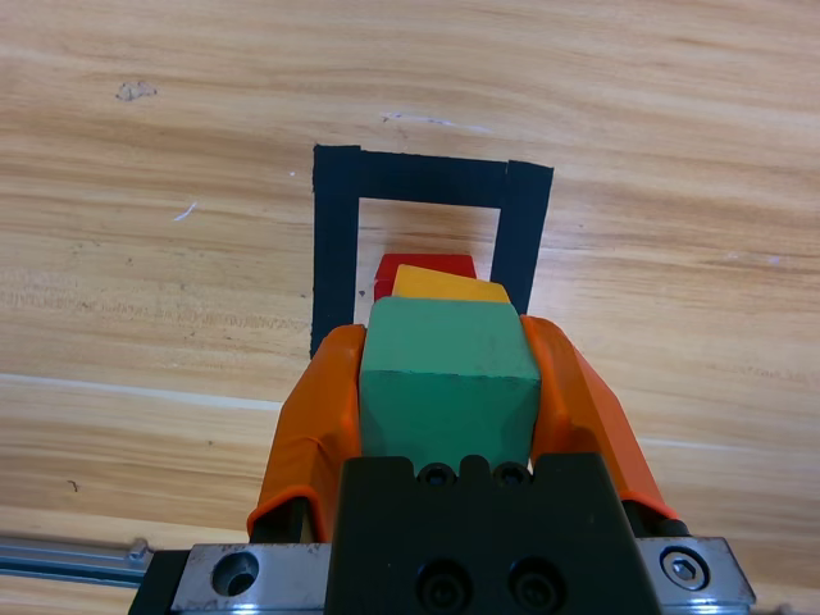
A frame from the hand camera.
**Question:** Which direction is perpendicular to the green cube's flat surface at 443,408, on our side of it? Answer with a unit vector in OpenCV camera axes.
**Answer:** (-0.02, 0.37, -0.93)

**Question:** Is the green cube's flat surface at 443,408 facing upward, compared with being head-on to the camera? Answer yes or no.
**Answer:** no

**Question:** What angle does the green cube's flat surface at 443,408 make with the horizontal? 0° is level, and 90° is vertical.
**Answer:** 2 degrees

